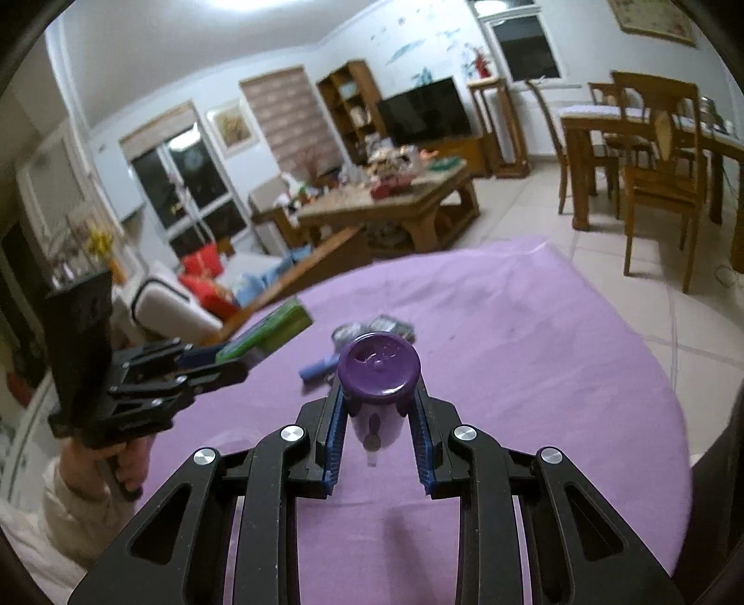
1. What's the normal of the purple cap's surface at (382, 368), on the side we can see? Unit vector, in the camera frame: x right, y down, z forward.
(0.00, -0.62, -0.79)
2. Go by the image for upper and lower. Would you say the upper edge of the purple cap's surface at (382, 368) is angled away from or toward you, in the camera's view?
away
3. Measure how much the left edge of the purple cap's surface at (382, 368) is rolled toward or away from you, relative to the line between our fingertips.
0 degrees
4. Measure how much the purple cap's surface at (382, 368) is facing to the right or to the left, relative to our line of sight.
right by 2 degrees
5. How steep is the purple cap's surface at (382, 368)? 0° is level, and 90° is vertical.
29 degrees
